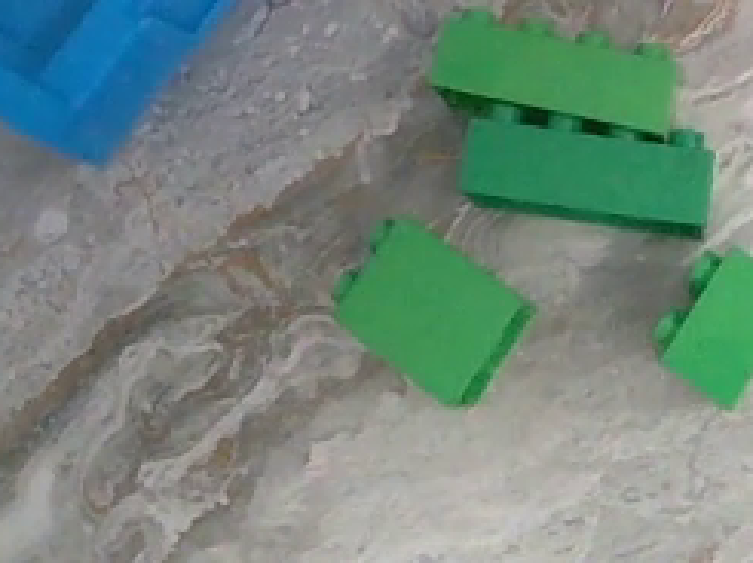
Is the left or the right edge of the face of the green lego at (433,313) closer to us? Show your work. Normal (right, down, forward): (-0.24, -0.06, -0.97)
Result: Right.
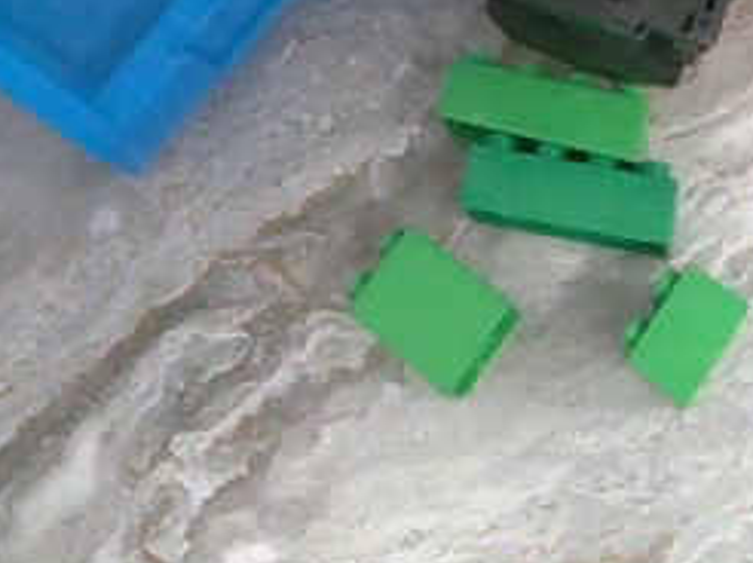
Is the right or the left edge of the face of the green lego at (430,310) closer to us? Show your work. Normal (right, down, forward): (-0.22, -0.10, -0.97)
Result: Right.
